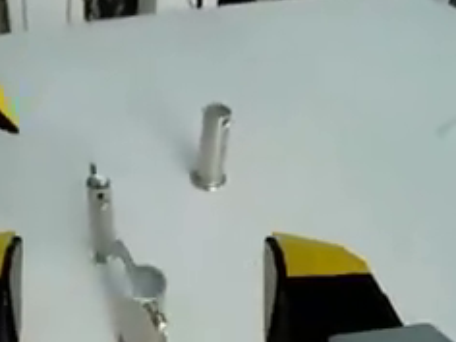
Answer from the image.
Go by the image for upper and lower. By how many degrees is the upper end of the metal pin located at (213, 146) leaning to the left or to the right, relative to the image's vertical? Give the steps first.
Ends: upper (218, 103); lower (207, 189)
Result: to the right by 7°
